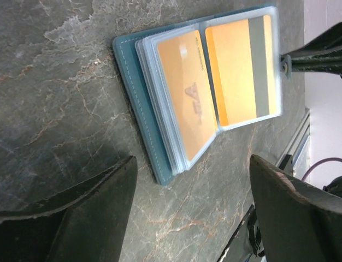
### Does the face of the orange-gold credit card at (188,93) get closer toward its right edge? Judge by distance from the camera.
No

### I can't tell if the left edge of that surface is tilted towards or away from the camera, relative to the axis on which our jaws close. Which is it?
Towards

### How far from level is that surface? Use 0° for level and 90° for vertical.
3°

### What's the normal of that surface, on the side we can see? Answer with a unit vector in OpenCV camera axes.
[0.78, 0.06, -0.62]

